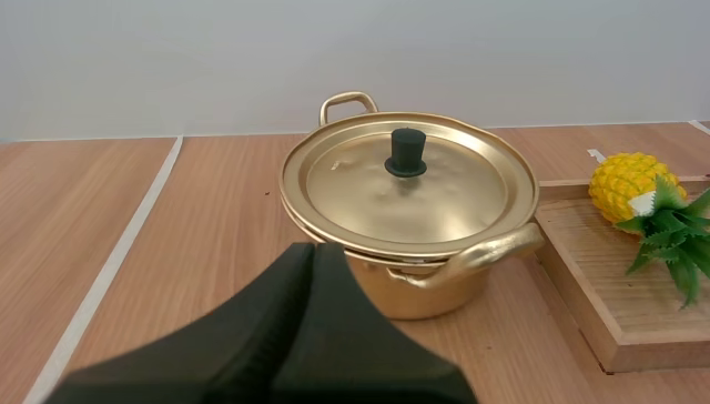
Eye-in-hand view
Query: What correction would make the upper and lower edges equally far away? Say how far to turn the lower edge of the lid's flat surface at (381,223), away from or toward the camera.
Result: turn it away from the camera by 51 deg
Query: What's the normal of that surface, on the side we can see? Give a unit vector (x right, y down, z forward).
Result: [-0.03, -0.80, -0.59]
